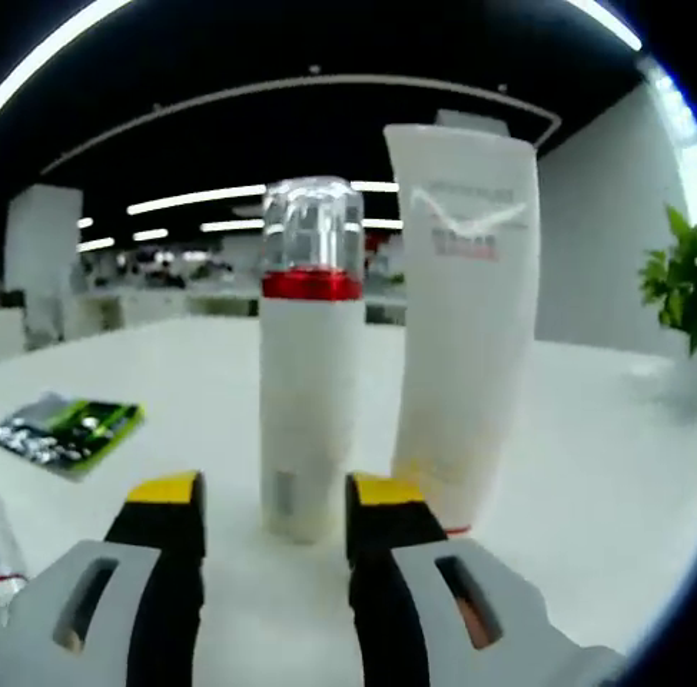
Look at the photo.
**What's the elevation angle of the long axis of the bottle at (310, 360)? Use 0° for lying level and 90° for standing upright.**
88 degrees

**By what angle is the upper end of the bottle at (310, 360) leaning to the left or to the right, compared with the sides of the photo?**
3 degrees right

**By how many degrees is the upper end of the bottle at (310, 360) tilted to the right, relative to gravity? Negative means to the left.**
1

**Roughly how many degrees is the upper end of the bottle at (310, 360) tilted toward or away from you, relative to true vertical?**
1 degree away

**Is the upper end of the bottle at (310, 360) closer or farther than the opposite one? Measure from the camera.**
closer

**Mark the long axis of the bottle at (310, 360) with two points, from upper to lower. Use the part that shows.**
(314, 177) and (297, 541)

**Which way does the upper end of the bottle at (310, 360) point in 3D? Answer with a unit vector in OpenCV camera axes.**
(0.06, -0.98, -0.17)

